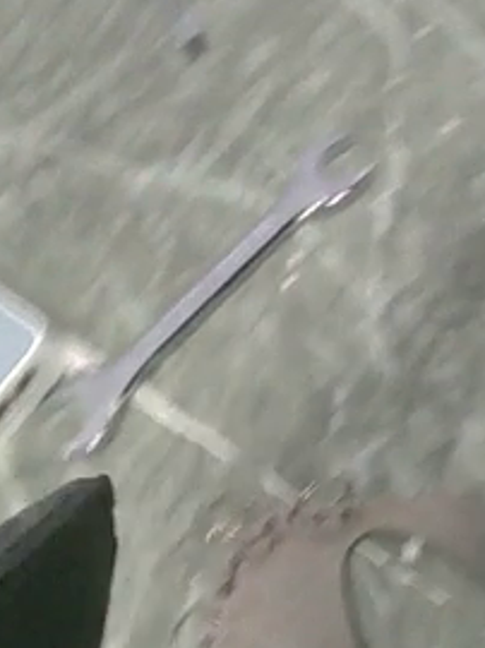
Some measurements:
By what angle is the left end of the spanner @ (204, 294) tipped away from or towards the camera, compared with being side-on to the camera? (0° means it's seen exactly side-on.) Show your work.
Ends: left (50, 442); right (355, 148)
Axis, right to left (right, down, forward): (-0.71, 0.70, -0.10)
Result: towards by 6 degrees
